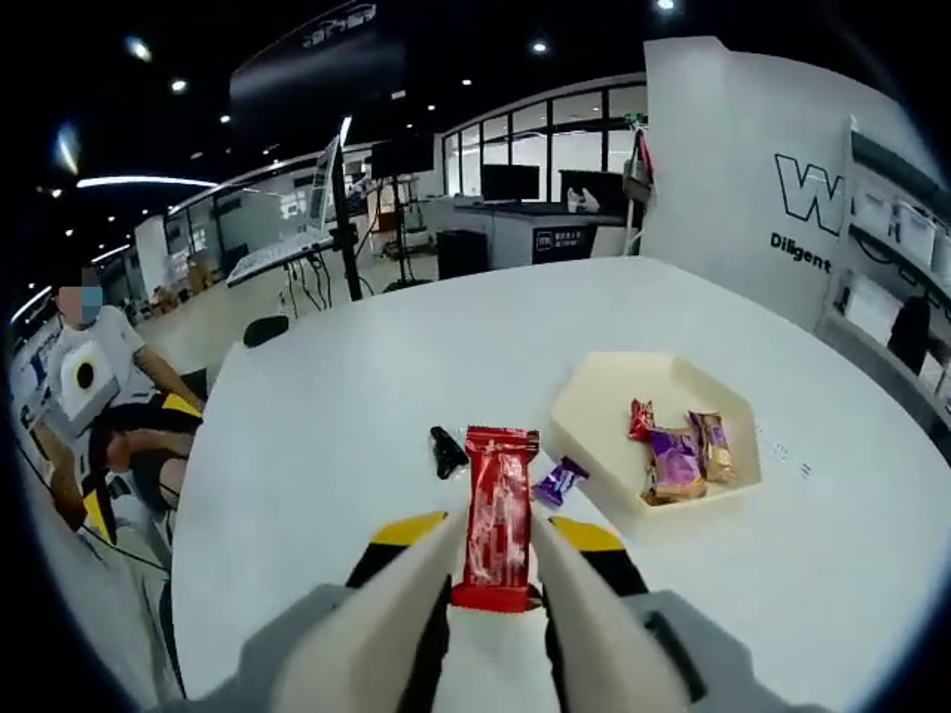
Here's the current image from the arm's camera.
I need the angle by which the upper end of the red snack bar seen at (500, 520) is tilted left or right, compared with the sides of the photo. right by 1°
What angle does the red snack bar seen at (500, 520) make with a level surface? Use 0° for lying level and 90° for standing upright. 3°
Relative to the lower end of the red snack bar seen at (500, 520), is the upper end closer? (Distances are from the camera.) no
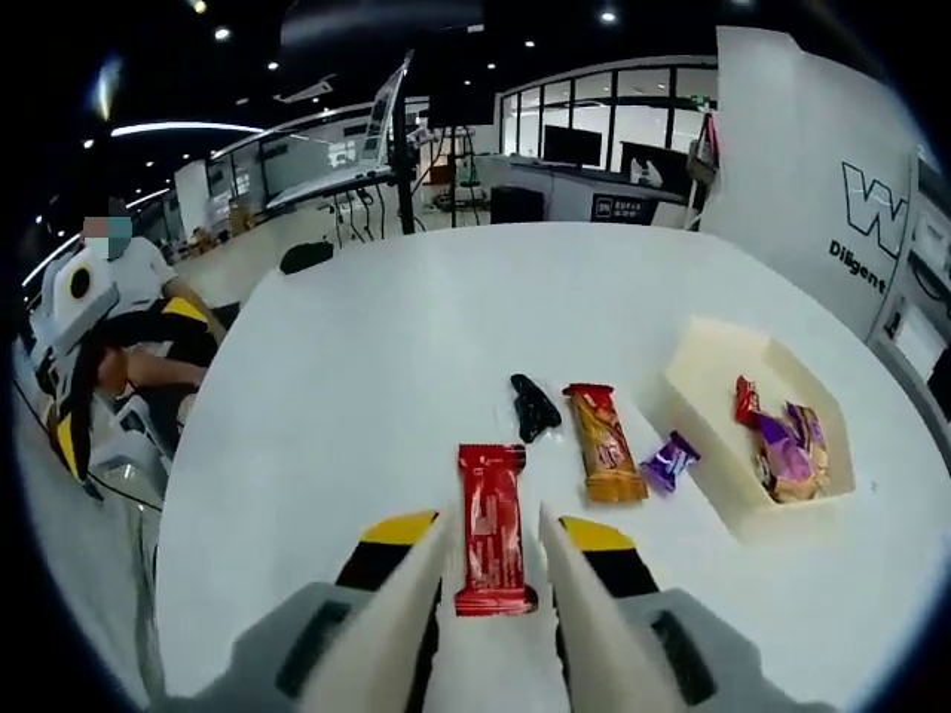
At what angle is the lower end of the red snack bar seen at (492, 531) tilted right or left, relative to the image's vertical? right by 4°
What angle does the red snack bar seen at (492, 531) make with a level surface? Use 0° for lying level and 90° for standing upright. 2°
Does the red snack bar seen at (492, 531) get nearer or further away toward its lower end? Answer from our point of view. nearer
